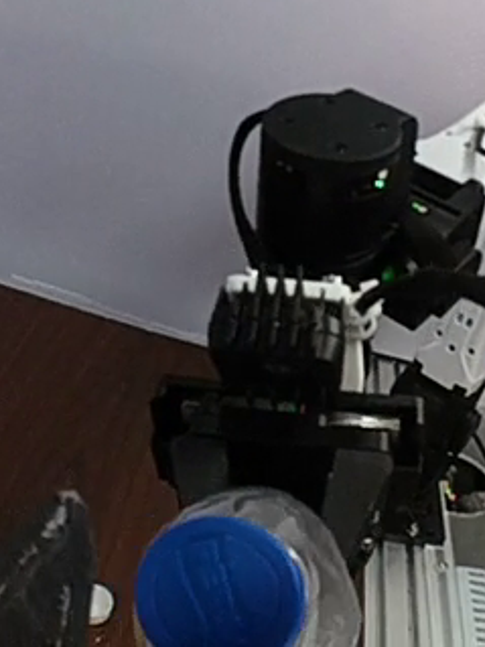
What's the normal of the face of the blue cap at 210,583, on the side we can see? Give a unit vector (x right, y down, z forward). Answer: (-0.25, -0.35, -0.91)
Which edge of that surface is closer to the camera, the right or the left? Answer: the right edge
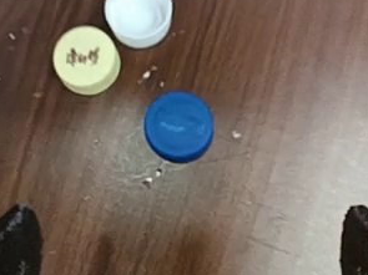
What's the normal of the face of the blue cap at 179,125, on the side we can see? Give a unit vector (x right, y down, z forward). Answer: (-0.02, -0.12, -0.99)
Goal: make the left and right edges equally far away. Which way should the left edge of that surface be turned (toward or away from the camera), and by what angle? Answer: turn it 2 deg toward the camera
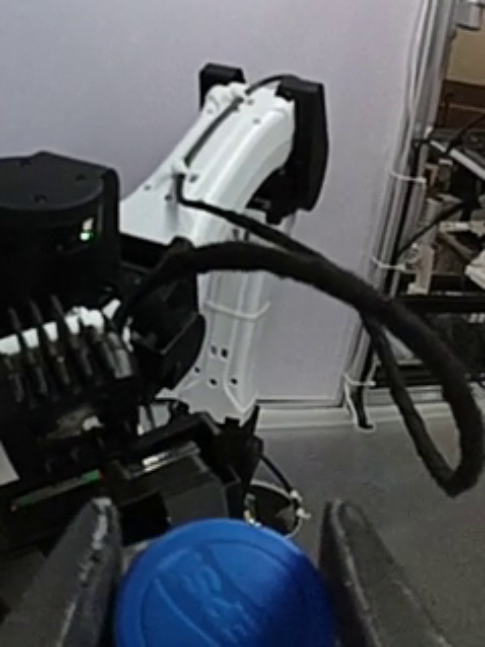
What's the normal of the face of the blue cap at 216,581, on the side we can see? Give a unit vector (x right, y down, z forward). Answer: (0.11, -0.51, -0.85)
